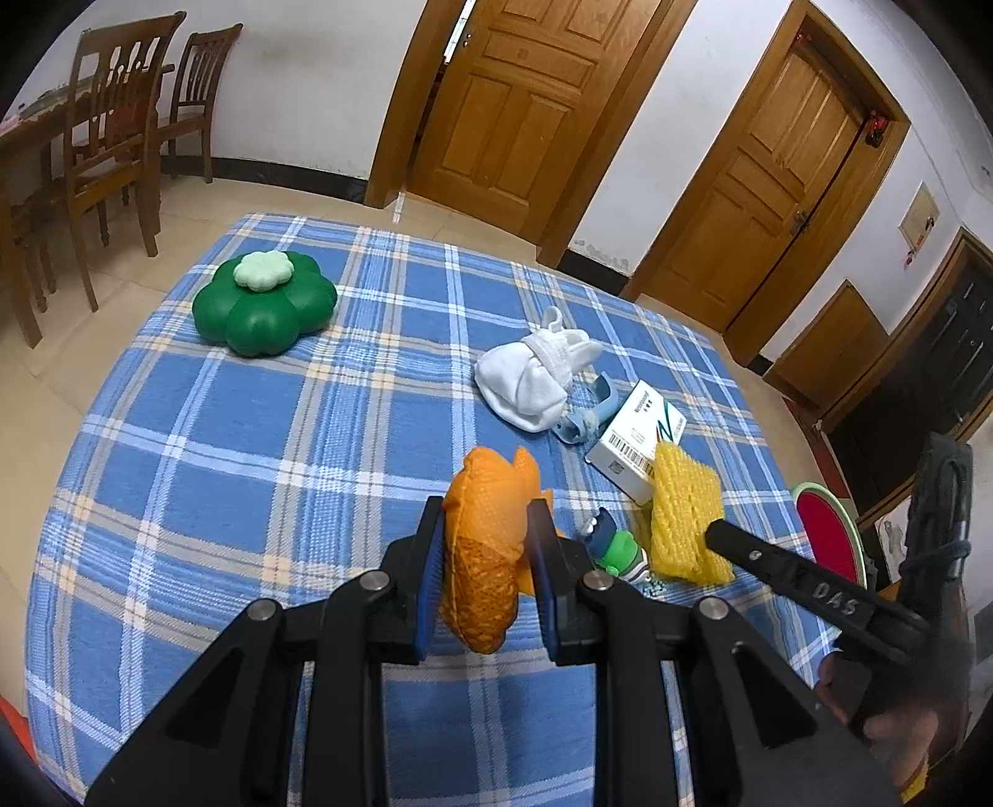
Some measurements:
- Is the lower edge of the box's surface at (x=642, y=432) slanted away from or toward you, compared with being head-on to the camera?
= toward me
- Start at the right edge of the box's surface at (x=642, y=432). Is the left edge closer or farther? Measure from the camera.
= closer
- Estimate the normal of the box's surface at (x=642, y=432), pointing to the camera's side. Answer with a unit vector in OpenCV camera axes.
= [0.34, -0.62, -0.71]
